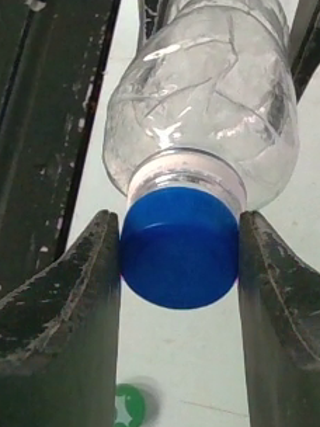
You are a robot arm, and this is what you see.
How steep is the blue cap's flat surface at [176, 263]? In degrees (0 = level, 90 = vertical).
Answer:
40 degrees.
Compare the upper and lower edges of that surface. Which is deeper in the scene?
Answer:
The lower edge.
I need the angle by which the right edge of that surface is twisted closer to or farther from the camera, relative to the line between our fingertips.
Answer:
Farther from the camera by 1 degree.
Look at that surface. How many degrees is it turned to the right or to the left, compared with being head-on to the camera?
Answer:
0 degrees.
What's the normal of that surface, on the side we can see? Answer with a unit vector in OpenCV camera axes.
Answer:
(-0.02, 0.46, -0.89)
